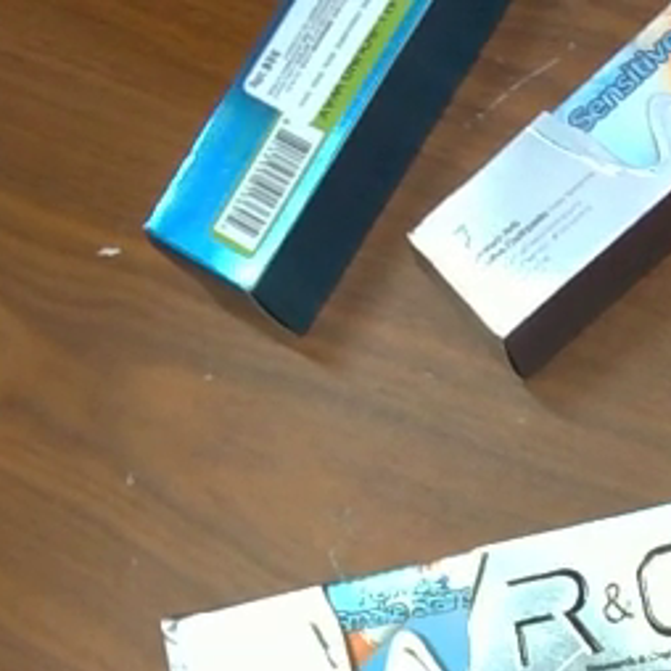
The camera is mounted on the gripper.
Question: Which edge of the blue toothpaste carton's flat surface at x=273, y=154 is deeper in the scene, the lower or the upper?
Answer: upper

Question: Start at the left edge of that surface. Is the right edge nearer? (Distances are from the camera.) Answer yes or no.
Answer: yes

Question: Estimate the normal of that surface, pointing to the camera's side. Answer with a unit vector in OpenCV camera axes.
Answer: (-0.37, -0.34, -0.87)

